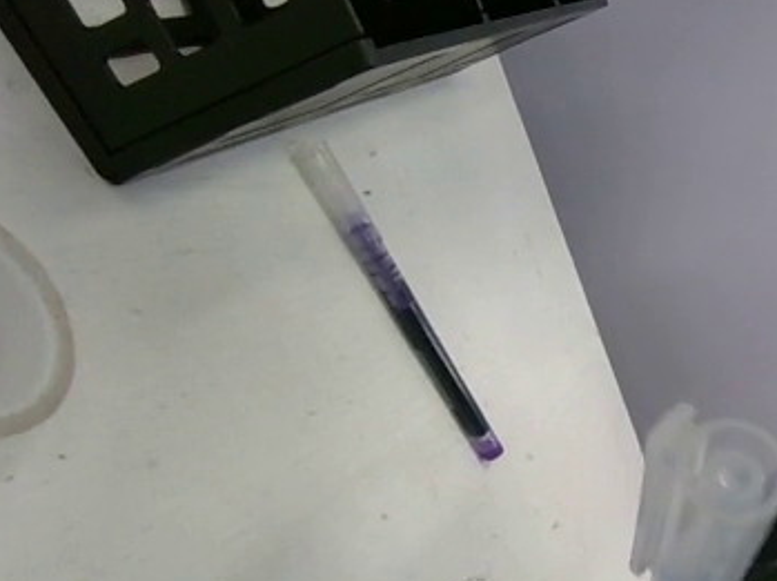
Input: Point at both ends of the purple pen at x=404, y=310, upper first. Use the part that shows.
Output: x=304, y=141 and x=494, y=459
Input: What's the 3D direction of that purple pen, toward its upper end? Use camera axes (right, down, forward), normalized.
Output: [-0.48, -0.85, -0.22]
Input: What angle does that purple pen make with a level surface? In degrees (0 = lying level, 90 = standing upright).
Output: 0 degrees
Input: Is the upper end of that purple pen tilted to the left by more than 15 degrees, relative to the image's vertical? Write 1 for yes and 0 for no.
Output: 1
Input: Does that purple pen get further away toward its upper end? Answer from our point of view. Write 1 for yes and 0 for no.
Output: 0
